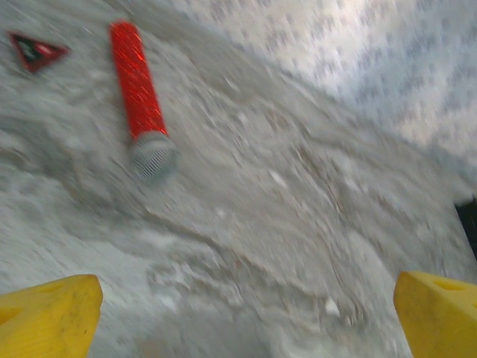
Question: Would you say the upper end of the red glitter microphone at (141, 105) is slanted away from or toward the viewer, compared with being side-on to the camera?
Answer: Away from the viewer.

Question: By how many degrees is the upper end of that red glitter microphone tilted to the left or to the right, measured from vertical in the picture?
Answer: 13° to the left.

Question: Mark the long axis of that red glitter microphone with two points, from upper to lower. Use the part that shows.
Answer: (122, 20) and (158, 179)

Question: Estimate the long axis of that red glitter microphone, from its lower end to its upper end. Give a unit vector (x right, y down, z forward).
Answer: [-0.31, -0.85, 0.42]

